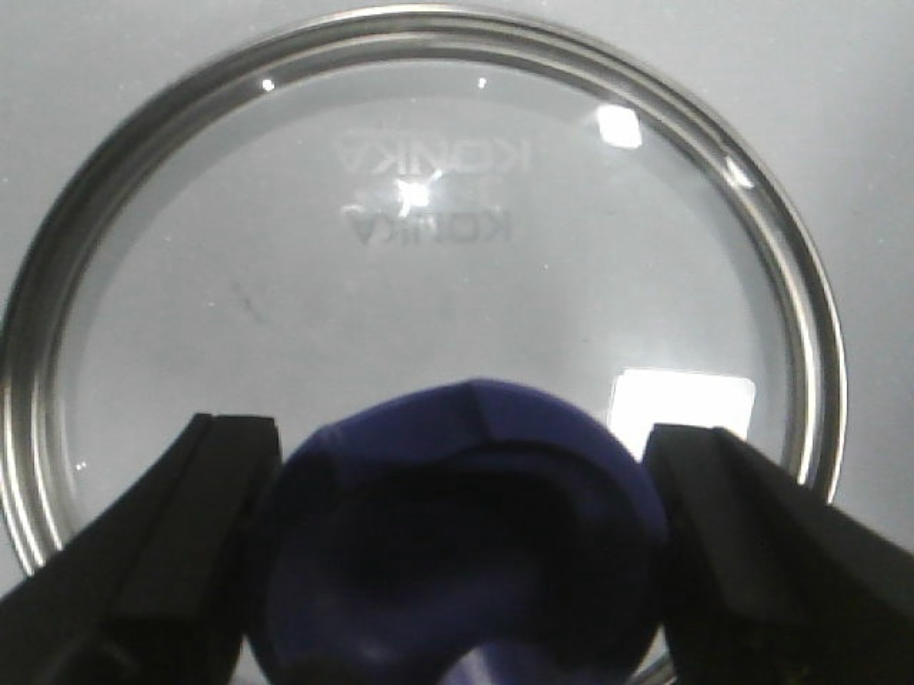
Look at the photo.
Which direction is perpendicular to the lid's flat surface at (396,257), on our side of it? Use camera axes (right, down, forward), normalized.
[0.09, 0.23, -0.97]
